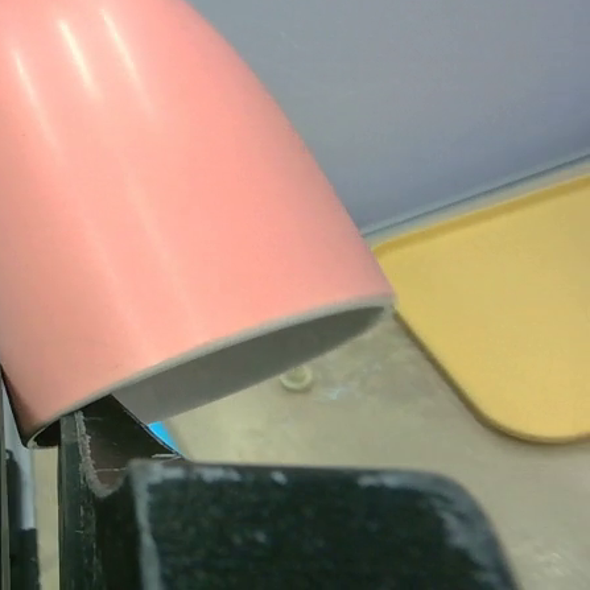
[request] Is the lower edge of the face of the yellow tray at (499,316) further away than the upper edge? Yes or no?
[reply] No
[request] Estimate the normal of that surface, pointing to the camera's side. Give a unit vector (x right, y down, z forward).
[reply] [-0.11, -0.72, -0.68]
